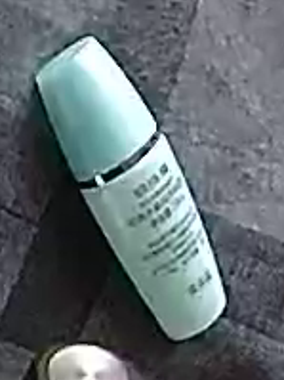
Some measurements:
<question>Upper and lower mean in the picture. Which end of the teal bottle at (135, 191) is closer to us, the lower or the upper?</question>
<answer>the upper end</answer>
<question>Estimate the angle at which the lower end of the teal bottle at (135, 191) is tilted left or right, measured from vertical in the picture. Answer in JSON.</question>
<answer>{"direction": "right", "degrees": 27}</answer>
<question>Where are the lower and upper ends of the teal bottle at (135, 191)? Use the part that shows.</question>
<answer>(205, 333) and (58, 50)</answer>
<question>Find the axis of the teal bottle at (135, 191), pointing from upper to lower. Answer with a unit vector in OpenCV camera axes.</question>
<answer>[0.49, 0.82, 0.29]</answer>
